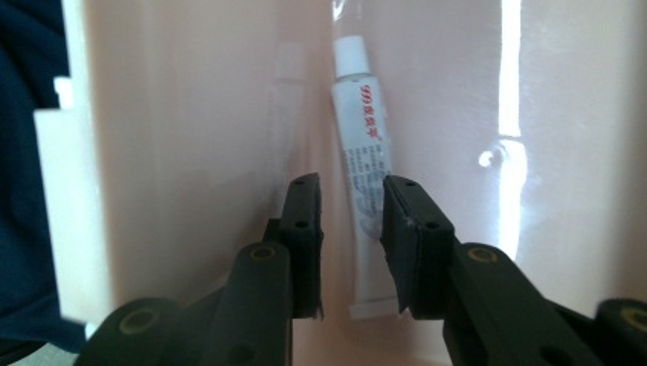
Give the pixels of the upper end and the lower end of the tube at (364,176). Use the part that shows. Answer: (354,34) and (374,317)
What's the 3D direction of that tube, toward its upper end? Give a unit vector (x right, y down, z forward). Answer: [-0.09, -0.99, -0.12]
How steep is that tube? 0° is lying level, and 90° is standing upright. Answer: 1 deg
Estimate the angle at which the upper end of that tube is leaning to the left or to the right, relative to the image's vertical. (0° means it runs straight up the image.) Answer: 4 deg to the left
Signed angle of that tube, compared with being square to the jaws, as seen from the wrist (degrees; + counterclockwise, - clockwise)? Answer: 5
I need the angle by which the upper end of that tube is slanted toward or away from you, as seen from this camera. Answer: 7 deg toward me
